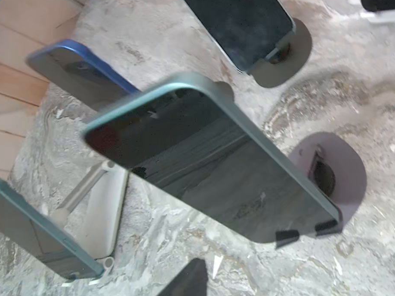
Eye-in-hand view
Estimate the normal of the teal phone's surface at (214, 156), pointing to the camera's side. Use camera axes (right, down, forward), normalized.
(-0.16, 0.79, -0.59)

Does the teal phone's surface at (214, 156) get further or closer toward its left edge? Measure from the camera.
further

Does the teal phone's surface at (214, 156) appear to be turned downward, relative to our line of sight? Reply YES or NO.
YES

